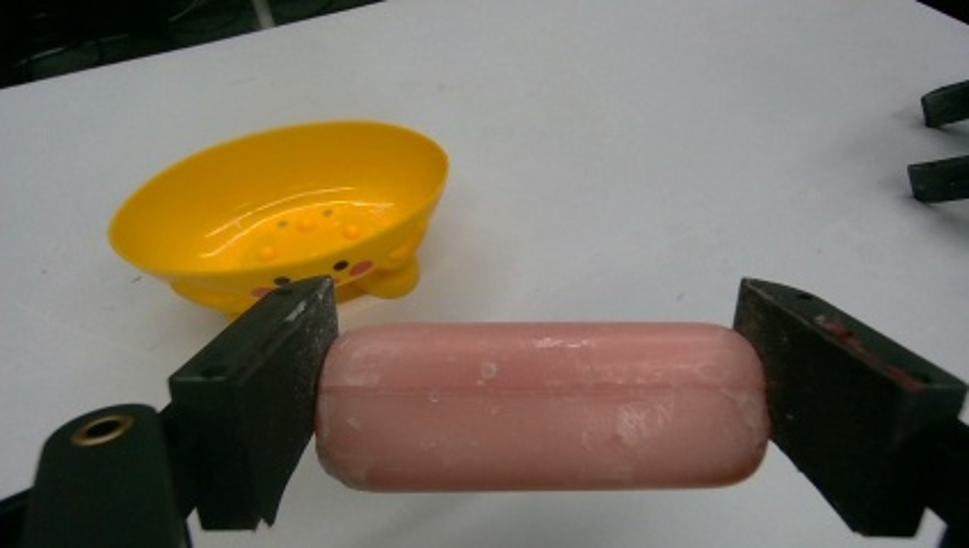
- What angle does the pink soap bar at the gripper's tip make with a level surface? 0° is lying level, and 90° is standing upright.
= 3°
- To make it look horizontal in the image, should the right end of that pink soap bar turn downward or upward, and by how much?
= turn it 2° down
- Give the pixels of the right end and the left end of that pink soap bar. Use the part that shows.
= (767, 401) and (316, 420)
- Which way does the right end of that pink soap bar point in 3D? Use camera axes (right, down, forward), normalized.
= (1.00, -0.04, 0.01)
